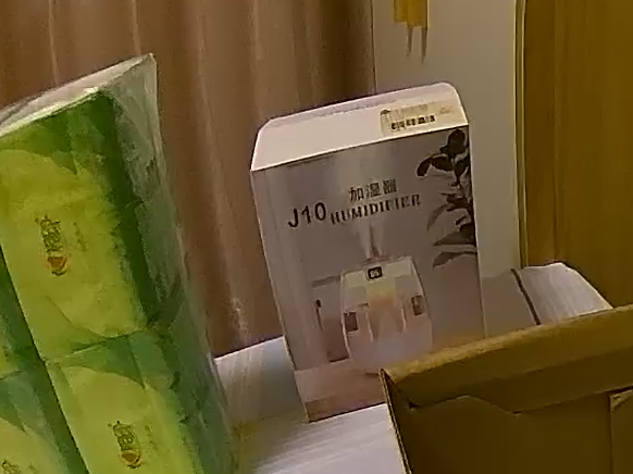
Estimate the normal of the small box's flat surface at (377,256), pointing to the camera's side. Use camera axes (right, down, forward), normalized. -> [-0.02, 0.34, -0.94]
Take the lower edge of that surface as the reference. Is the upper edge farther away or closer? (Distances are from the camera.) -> closer
